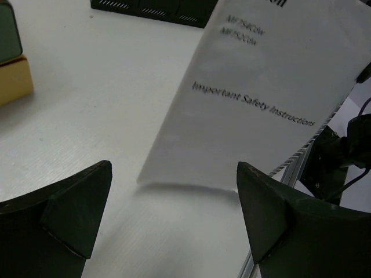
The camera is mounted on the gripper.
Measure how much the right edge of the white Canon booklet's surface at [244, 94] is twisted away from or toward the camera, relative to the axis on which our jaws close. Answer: away from the camera by 2°
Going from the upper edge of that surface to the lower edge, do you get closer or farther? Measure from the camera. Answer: farther
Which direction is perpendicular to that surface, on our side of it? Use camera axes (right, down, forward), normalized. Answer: (0.04, 0.76, -0.65)
